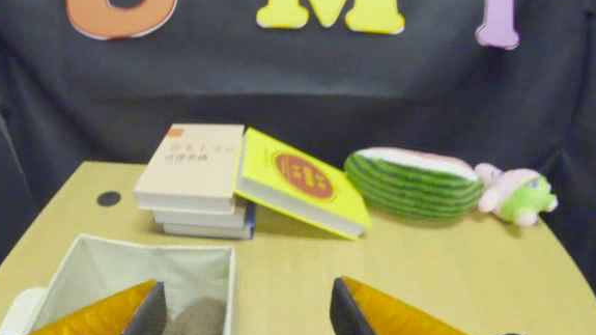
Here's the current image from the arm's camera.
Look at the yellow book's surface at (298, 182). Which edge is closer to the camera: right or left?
left
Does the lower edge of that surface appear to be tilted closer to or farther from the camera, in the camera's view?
closer
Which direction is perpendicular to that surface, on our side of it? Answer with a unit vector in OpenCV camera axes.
x=0.57, y=-0.70, z=-0.43
